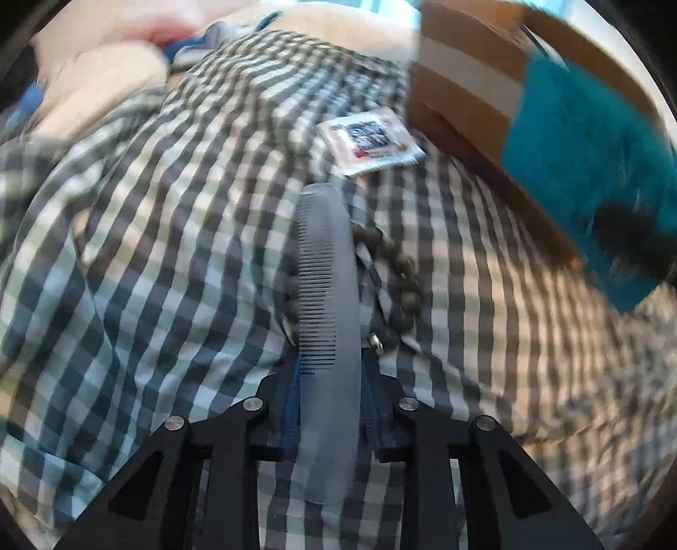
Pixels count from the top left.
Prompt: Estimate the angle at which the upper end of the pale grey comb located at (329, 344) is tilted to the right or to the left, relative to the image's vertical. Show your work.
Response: Ends: upper (326, 183); lower (331, 503)
Result: 1° left

